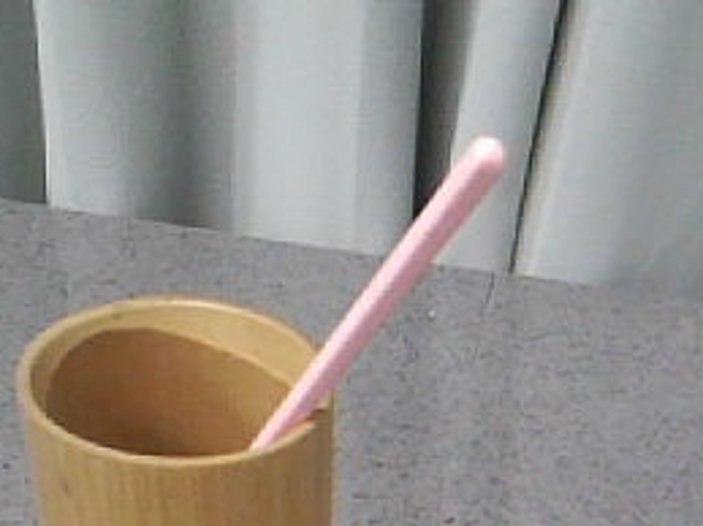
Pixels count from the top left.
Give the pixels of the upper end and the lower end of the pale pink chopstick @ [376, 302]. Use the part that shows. [498, 142] and [260, 453]
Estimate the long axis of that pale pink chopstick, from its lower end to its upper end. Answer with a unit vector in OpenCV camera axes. (0.48, -0.63, -0.61)
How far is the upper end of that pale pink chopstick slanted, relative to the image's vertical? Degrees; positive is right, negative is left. 37
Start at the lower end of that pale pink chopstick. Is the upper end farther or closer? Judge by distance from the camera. Closer
